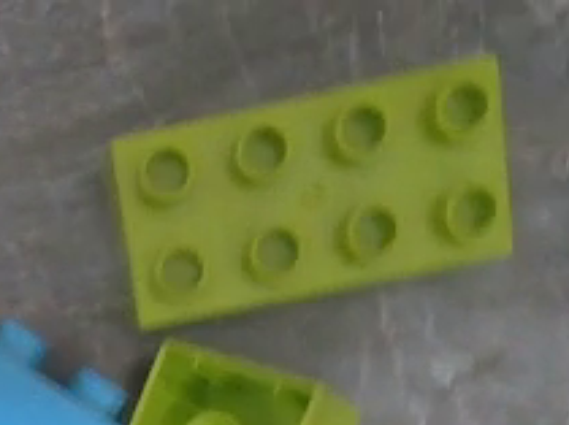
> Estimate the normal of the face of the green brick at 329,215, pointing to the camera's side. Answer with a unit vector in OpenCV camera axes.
x=0.24, y=-0.17, z=-0.96
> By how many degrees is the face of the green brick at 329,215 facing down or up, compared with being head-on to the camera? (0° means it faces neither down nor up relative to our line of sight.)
Up by 10°
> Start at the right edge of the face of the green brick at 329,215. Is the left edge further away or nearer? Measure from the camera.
Nearer
